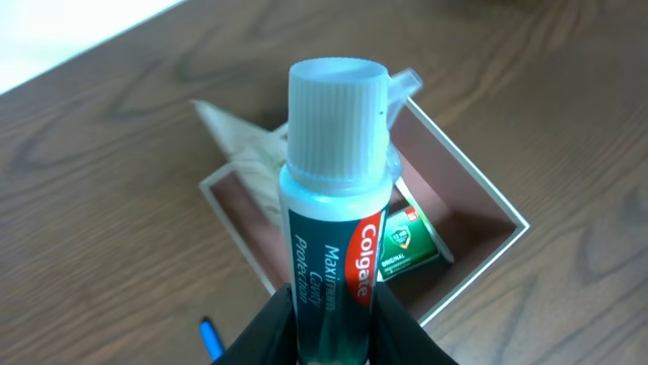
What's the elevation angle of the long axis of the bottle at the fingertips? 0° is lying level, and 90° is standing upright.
41°
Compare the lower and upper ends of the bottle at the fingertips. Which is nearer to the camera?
upper
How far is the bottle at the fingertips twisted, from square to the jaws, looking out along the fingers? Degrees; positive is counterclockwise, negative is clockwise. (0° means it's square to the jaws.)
1
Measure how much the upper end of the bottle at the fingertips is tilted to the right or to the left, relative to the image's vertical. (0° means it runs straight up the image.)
0°
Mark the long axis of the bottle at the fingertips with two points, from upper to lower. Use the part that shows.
(334, 58) and (334, 364)
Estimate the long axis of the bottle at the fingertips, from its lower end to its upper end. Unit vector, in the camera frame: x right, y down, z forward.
x=-0.01, y=-0.92, z=-0.39
